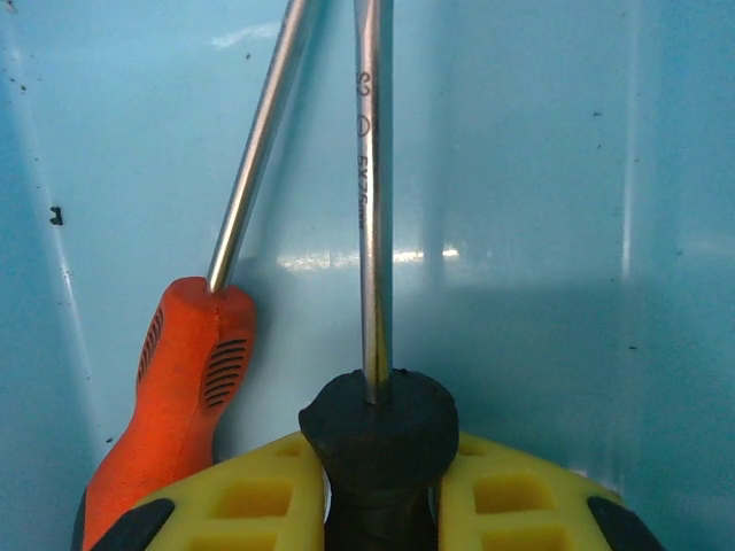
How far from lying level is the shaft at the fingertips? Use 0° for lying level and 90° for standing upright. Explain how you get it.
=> Ends: upper x=371, y=0; lower x=380, y=404
Axis, lower to upper (right, down, forward): (-0.03, -0.98, -0.19)
Up: (-0.28, 0.24, -0.93)
Result: 3°
